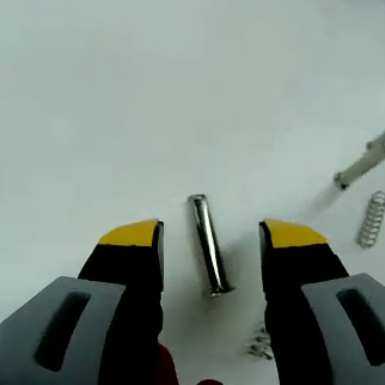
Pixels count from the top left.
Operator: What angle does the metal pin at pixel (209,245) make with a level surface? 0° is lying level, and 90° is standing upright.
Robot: 2°
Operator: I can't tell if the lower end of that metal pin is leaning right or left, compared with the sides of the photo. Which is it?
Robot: right
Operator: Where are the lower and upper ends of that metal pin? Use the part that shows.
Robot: (221,294) and (197,194)
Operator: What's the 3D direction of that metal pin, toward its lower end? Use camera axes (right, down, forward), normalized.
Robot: (0.19, 0.93, -0.32)
